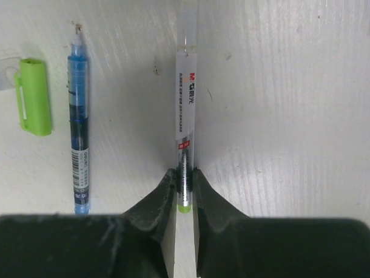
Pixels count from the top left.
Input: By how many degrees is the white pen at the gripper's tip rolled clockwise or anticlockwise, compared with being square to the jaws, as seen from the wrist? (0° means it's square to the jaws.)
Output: 1° clockwise.
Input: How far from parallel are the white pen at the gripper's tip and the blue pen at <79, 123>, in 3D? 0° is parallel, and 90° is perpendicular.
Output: 12°.
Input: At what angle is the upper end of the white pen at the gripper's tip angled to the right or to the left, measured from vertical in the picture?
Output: 1° right.
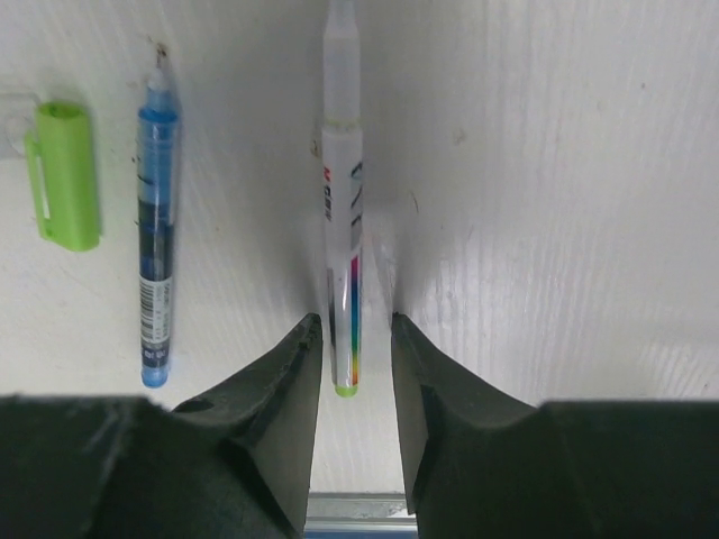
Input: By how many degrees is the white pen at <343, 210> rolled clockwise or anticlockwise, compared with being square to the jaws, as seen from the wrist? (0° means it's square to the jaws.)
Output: 1° clockwise.
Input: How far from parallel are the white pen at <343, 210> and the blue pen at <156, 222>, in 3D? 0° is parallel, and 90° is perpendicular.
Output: 16°.
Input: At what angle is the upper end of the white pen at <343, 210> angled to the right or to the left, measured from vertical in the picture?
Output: 0°.
